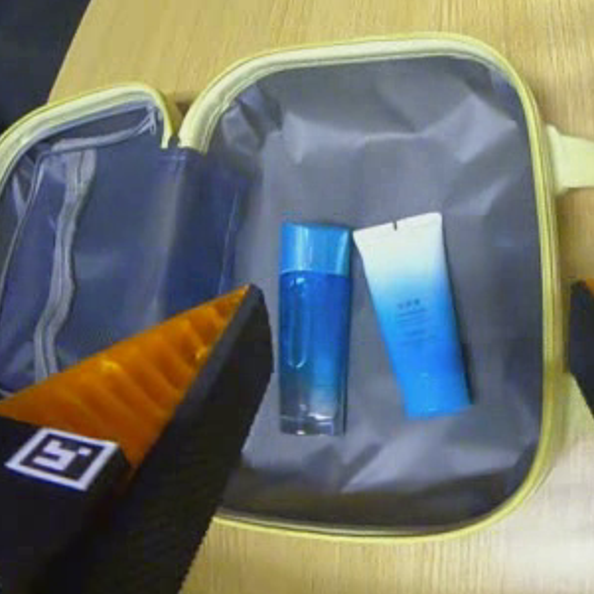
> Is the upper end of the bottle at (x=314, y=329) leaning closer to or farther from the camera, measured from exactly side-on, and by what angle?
5 degrees closer
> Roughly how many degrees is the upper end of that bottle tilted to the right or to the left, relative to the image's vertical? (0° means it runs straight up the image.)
2 degrees right
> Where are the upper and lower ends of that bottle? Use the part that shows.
(x=319, y=223) and (x=312, y=434)
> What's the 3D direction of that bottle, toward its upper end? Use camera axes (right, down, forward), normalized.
x=0.05, y=-1.00, z=-0.03
